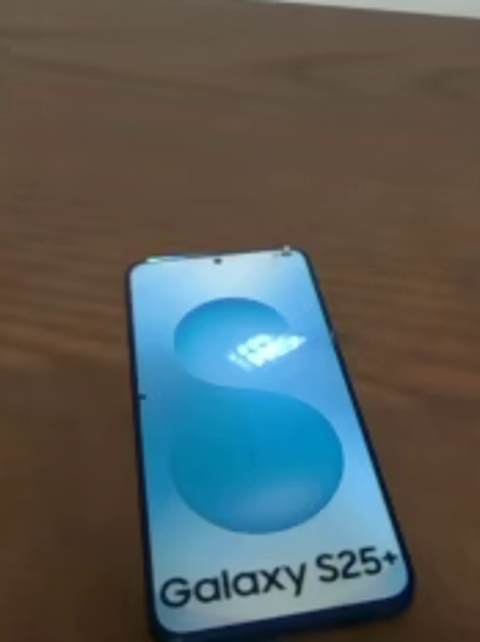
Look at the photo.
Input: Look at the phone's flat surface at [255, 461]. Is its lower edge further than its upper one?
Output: no
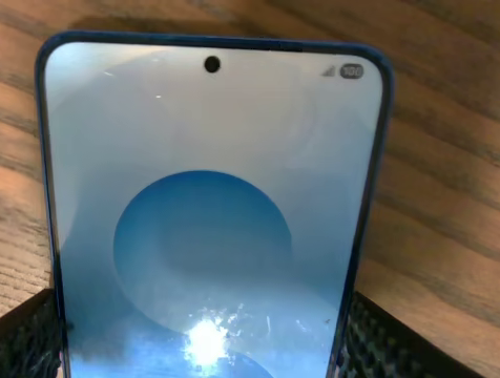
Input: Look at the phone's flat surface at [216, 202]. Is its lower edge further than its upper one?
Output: yes
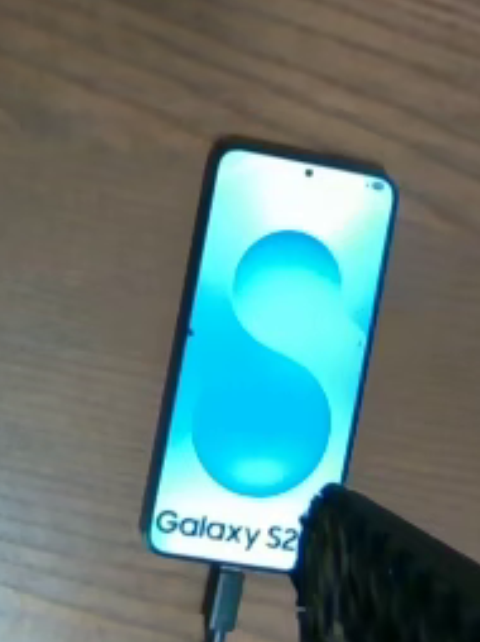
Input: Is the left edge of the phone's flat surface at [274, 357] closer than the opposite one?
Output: yes
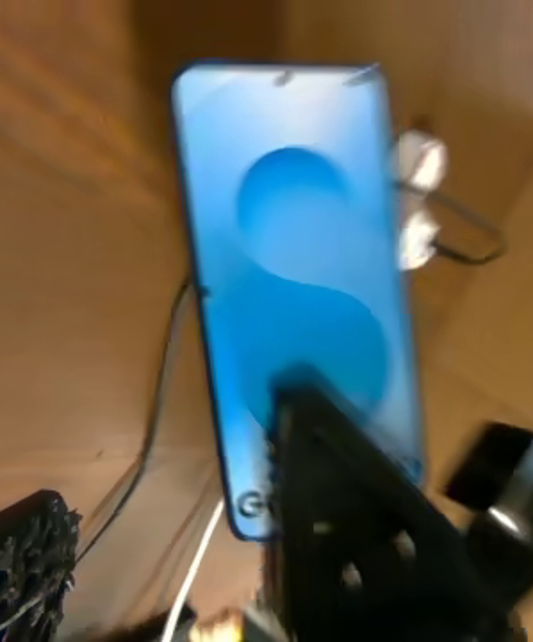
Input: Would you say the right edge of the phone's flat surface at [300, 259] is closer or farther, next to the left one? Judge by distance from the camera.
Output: farther
